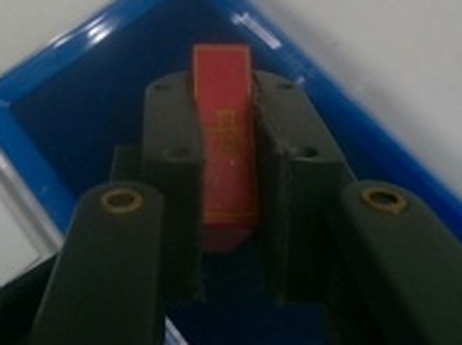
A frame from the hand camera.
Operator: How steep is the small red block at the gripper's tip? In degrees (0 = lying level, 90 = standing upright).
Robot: 1 degree
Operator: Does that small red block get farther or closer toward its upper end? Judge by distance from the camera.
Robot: farther
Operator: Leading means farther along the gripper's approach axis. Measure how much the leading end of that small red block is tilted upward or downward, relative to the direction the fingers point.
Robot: 46 degrees up
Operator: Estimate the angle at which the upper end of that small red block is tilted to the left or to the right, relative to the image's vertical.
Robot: 4 degrees left
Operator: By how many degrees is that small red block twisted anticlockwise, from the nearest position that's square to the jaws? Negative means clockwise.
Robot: 1
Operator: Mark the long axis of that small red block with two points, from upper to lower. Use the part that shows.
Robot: (220, 43) and (233, 251)
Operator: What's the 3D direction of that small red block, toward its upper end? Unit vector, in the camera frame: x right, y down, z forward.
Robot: [-0.05, -0.95, 0.29]
